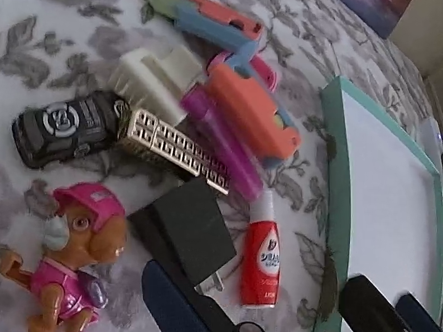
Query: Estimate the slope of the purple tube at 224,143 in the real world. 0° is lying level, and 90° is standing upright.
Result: 18 degrees
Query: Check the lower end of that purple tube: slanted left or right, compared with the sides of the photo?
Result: right
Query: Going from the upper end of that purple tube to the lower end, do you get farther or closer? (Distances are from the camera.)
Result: farther
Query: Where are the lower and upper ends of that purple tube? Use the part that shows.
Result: 257,198 and 188,90
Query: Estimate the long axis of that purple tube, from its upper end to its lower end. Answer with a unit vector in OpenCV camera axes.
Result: x=0.51, y=0.74, z=0.43
